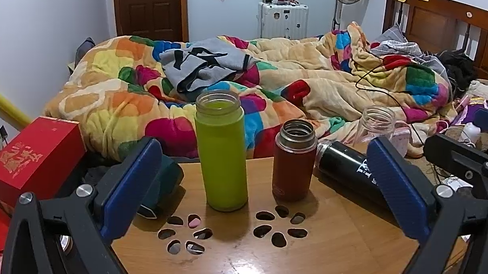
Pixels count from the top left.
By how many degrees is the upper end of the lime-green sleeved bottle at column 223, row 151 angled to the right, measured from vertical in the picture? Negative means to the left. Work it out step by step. Ends: upper column 219, row 90; lower column 229, row 211
Result: -5
